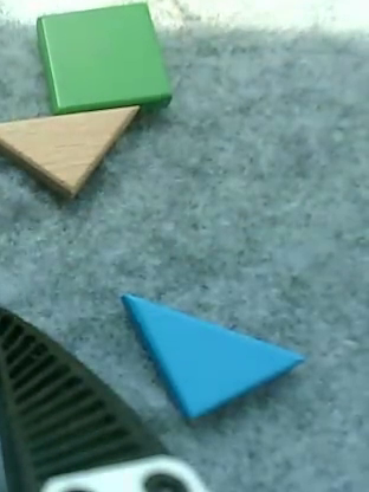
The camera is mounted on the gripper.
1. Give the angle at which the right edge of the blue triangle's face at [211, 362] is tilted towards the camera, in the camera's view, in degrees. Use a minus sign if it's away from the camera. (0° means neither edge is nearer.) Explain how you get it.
Normal (right, down, forward): x=0.29, y=-0.24, z=-0.93
Result: -19
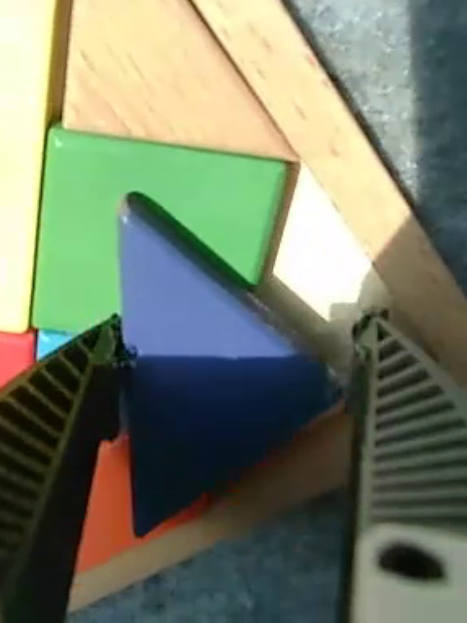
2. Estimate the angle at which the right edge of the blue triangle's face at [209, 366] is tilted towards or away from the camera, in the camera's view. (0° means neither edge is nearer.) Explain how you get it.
Normal (right, down, forward): x=0.00, y=0.49, z=-0.87
Result: towards by 2 deg
